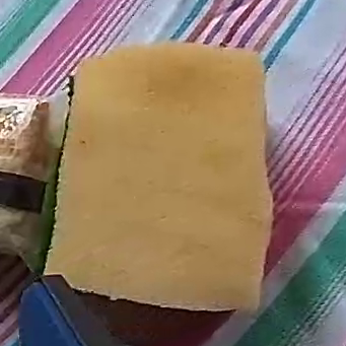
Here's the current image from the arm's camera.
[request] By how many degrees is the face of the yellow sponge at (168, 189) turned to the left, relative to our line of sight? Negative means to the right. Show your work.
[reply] Normal (right, down, forward): [-0.16, -0.30, -0.94]
Result: 10
